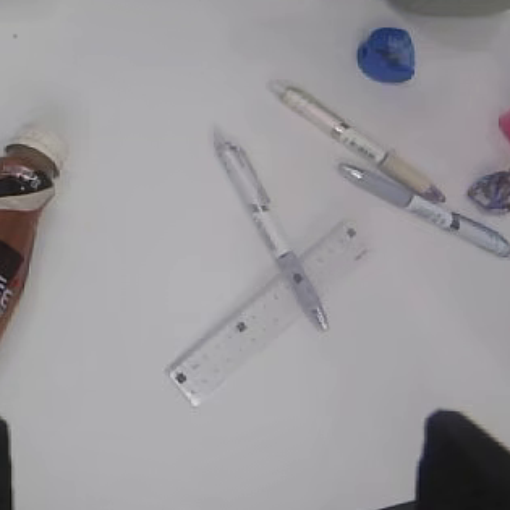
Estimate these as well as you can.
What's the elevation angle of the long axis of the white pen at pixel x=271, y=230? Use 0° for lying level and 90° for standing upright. 1 degree
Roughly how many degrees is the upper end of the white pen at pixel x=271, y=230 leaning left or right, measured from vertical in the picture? 28 degrees left
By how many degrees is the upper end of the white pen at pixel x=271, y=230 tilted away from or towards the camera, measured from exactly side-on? 7 degrees away
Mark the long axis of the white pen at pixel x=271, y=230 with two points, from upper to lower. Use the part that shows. x=218, y=130 and x=324, y=330
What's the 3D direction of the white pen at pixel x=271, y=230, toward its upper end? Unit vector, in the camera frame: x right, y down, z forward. [-0.46, -0.88, 0.11]
